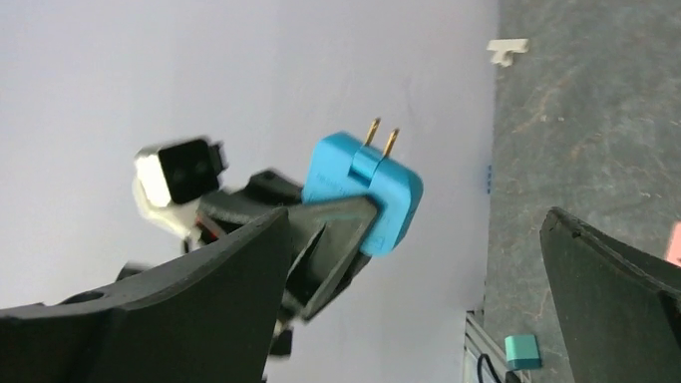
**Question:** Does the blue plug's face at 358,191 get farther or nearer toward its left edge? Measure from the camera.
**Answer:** Farther

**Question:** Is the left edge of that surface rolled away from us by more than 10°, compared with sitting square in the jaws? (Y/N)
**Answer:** Y

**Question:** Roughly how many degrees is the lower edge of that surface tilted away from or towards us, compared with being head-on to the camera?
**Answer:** Away from us by 20°

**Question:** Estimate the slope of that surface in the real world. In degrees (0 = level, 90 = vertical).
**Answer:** 58°

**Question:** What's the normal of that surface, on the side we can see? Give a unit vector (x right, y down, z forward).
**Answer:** x=-0.50, y=0.30, z=-0.81

